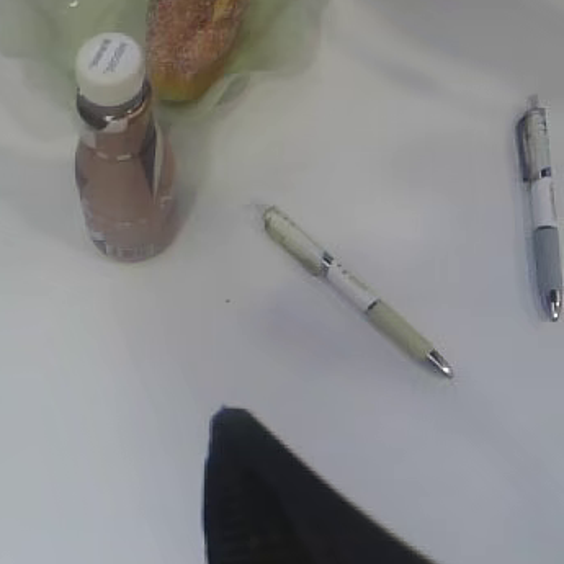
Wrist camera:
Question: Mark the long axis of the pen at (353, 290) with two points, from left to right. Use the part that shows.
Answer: (263, 212) and (451, 376)

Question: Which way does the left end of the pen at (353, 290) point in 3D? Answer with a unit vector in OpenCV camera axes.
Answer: x=-0.70, y=-0.67, z=0.25

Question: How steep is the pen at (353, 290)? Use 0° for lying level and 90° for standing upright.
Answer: 0 deg

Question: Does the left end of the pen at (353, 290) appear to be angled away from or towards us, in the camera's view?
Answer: away from us

